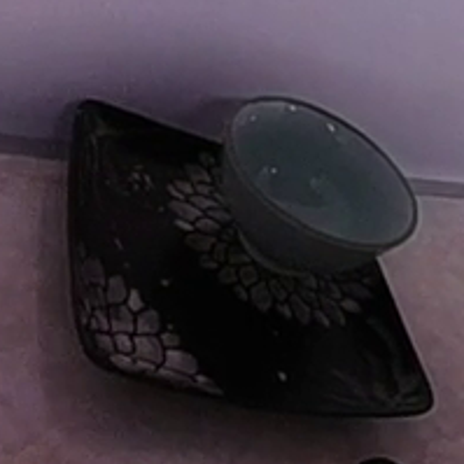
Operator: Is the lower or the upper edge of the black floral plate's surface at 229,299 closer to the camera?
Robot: The lower edge
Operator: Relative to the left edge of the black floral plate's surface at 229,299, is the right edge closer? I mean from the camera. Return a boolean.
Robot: False
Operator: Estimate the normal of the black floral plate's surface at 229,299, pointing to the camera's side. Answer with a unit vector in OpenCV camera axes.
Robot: (0.43, -0.70, -0.57)
